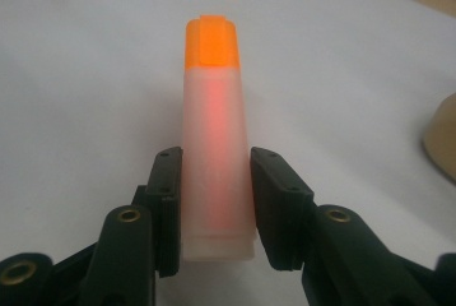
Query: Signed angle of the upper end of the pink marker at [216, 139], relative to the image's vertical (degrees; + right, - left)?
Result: -1
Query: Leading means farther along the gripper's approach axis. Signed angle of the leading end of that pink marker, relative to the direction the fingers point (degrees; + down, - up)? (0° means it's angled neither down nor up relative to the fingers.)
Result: -50
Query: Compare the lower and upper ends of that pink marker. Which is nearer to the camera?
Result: Lower.
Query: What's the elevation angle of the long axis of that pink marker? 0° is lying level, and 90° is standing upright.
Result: 13°.
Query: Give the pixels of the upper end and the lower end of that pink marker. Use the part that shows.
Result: [214, 14] and [217, 259]
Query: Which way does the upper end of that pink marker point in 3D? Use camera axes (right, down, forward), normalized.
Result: [-0.03, -0.93, 0.37]
